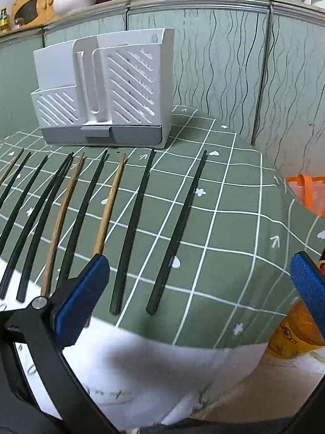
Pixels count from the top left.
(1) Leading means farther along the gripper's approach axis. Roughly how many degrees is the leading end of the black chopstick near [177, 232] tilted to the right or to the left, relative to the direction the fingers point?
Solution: 13 deg right
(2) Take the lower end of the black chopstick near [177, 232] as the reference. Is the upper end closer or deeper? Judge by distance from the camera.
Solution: Deeper
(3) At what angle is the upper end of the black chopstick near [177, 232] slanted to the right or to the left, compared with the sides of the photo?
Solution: 19 deg right
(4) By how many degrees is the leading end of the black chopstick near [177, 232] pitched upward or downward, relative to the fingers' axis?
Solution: 27 deg up
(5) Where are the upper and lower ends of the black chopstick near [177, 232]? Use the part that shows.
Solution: [206, 150] and [150, 314]
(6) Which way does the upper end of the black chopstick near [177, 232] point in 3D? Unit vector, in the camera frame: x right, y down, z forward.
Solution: [0.31, -0.72, 0.62]
